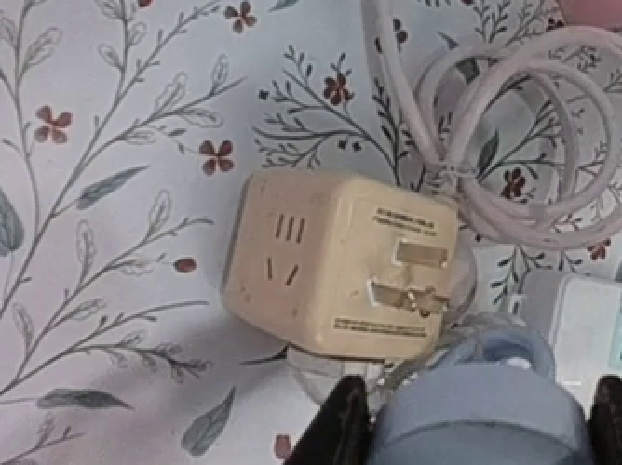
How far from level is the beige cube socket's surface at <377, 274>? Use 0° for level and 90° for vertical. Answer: 7 degrees
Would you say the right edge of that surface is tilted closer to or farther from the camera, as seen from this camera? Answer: Farther
